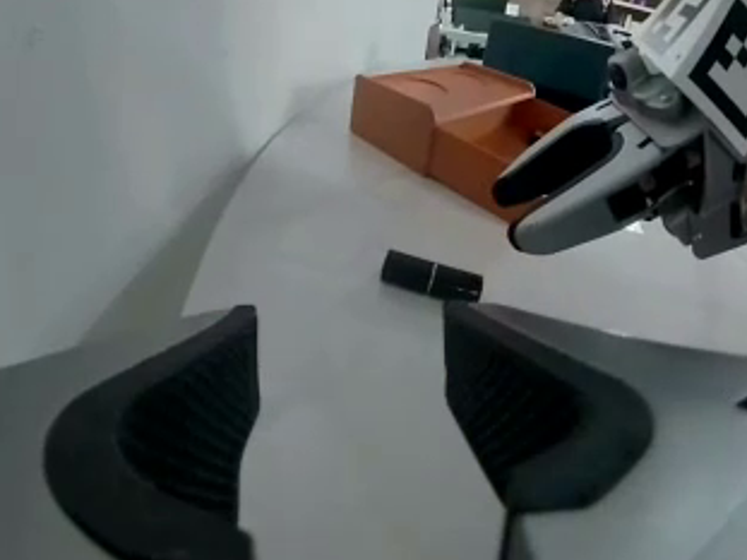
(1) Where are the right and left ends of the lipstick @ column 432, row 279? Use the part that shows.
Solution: column 482, row 290 and column 383, row 266
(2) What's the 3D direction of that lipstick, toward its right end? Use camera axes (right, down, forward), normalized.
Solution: x=0.96, y=0.26, z=-0.10
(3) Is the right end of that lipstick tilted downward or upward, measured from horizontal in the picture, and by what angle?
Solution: down by 14 degrees
